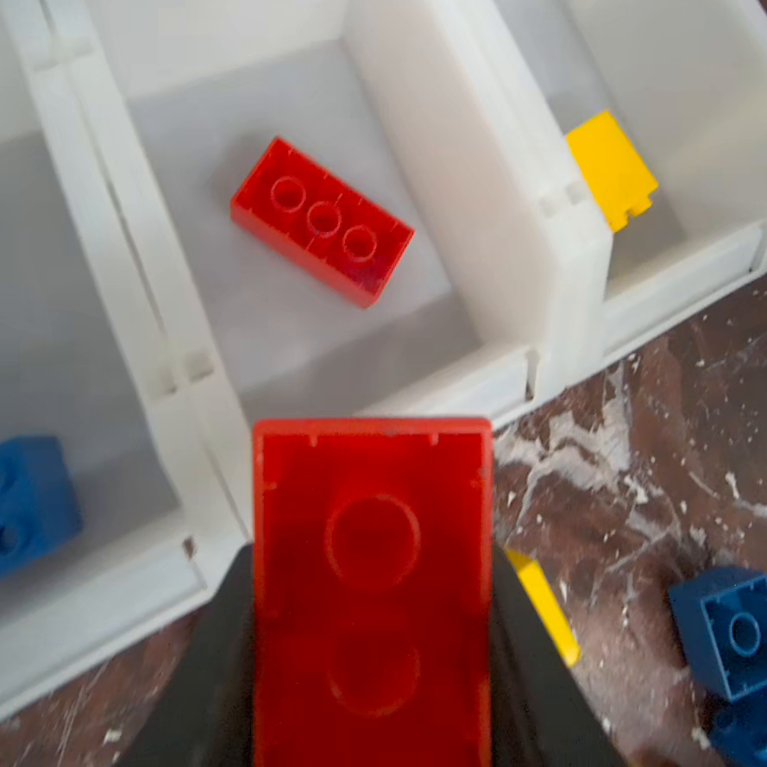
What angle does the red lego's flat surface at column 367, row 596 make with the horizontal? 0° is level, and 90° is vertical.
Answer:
21 degrees
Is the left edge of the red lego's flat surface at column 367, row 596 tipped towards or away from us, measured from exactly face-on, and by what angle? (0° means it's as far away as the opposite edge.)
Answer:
4 degrees away
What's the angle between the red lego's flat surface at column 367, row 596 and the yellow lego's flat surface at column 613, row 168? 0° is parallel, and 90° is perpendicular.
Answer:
21 degrees
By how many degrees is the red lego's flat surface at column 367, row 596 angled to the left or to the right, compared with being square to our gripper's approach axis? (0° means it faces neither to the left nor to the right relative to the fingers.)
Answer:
4 degrees left
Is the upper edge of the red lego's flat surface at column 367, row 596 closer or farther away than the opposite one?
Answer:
closer
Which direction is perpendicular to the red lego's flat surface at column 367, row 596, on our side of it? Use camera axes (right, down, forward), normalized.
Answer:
(-0.03, 0.18, -0.98)
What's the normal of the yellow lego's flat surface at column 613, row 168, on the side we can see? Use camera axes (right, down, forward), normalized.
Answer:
(0.25, -0.05, -0.97)
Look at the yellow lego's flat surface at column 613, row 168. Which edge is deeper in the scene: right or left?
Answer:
right
